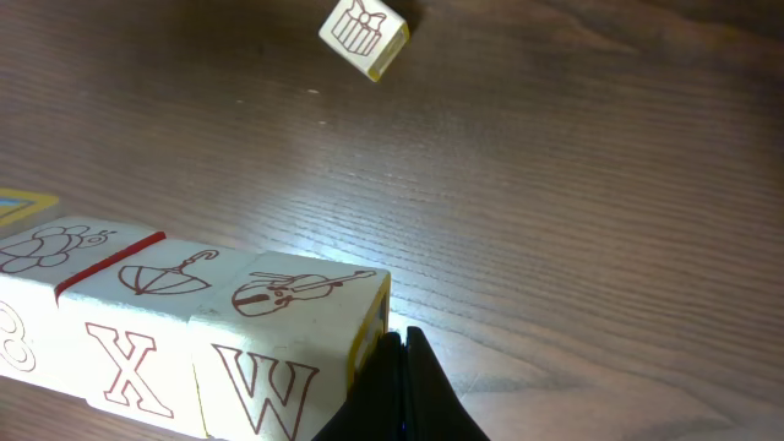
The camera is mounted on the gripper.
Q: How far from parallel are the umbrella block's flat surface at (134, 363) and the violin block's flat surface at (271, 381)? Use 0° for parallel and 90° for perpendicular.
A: 2°
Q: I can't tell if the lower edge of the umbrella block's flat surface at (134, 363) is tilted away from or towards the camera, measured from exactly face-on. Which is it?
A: Away
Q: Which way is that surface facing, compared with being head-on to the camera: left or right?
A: Left
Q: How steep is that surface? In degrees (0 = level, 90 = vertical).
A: 12°
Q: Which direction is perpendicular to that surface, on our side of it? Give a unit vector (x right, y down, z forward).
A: x=-0.22, y=0.33, z=-0.92
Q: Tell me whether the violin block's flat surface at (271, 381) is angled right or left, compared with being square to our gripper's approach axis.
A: Left
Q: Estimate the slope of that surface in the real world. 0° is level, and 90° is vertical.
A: 11°
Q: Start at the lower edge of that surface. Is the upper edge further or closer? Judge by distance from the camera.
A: Closer
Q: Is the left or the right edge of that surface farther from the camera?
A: Left
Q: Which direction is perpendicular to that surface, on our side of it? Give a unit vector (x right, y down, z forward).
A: x=-0.19, y=0.33, z=-0.93
